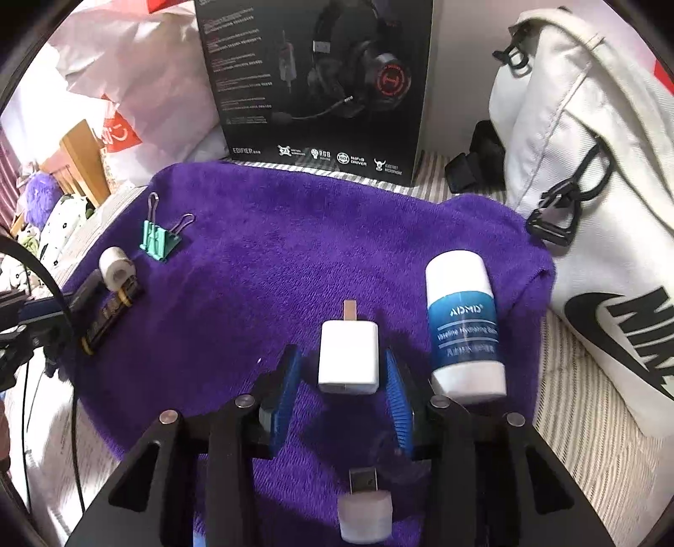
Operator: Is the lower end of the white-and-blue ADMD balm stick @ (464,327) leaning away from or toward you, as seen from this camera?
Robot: Toward me
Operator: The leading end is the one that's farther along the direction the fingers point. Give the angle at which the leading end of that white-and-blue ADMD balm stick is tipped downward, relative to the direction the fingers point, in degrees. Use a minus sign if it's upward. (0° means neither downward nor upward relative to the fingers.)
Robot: -42
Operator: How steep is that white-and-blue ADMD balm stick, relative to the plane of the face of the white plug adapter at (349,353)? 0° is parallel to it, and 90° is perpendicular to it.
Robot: 1°
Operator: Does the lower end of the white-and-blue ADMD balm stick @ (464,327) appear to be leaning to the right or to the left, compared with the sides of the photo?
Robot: To the right
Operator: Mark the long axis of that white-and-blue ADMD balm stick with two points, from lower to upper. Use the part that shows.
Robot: (473,404) and (448,251)
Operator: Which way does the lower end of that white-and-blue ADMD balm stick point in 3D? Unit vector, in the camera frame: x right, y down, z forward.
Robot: [-0.07, 0.80, -0.59]
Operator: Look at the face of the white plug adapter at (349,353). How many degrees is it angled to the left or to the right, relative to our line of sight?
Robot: To the left by 2°
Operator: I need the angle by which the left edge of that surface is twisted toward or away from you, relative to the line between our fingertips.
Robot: Away from me by 3°
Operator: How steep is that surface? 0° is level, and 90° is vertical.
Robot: 2°
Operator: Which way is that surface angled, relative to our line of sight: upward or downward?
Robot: Upward
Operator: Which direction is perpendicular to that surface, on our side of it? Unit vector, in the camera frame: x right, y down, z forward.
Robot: [-0.08, -0.59, -0.81]
